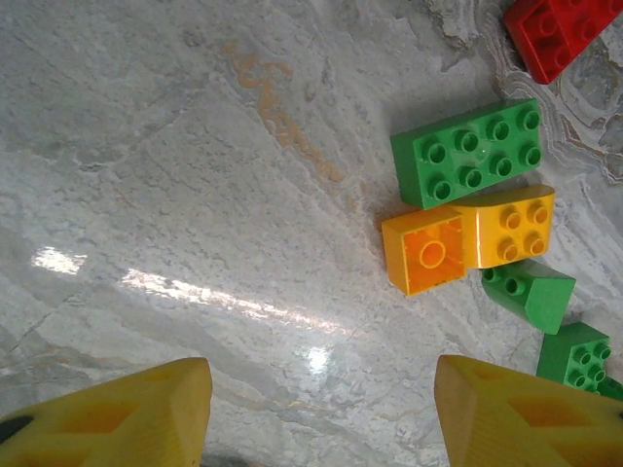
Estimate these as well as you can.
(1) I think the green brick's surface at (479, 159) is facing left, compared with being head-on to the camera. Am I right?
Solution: no
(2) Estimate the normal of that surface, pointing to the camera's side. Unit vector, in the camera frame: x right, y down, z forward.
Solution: x=0.27, y=0.25, z=-0.93
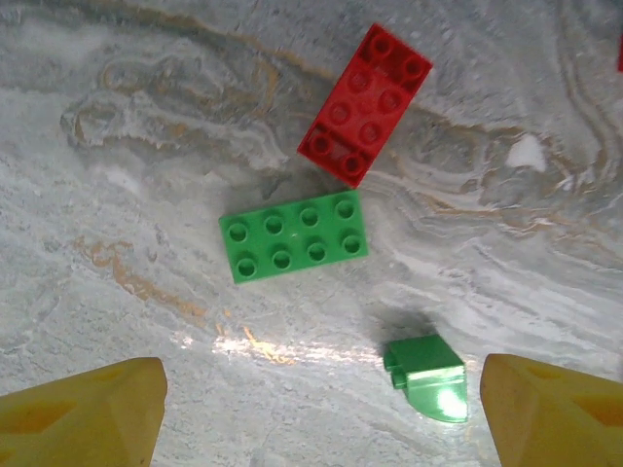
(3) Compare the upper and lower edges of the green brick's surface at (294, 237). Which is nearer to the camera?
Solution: upper
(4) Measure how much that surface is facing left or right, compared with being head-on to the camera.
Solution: 0 deg
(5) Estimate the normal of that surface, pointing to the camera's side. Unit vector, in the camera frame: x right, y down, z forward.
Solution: x=0.05, y=0.13, z=-0.99
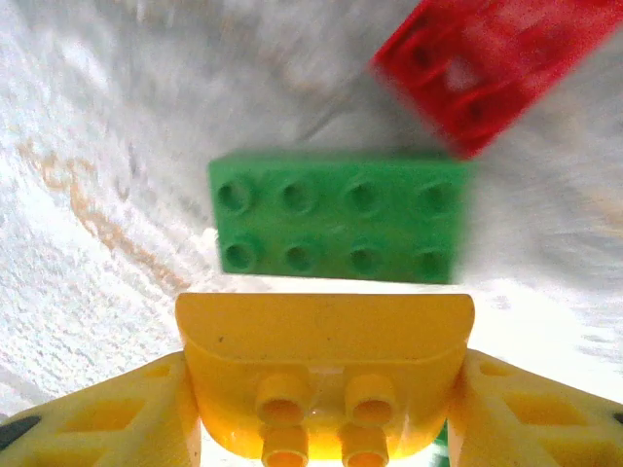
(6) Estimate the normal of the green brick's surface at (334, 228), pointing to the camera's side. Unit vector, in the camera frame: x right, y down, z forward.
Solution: x=-0.18, y=0.37, z=-0.91
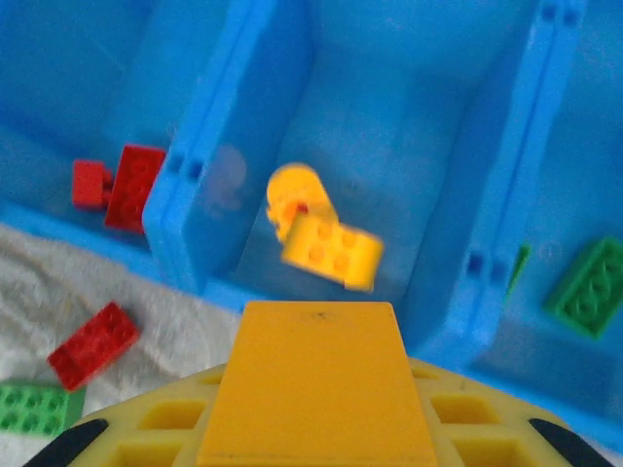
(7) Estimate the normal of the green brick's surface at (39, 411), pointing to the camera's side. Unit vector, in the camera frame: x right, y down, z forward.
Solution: x=-0.02, y=-0.23, z=-0.97
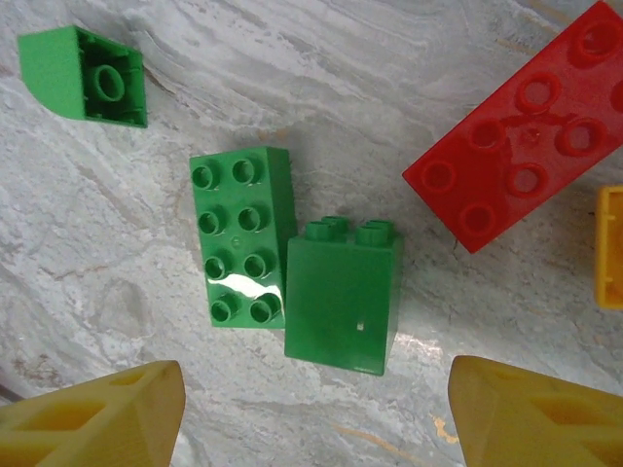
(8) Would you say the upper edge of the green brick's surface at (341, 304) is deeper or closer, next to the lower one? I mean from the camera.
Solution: closer
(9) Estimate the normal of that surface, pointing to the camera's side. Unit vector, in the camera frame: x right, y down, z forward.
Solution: x=-0.33, y=0.13, z=-0.93
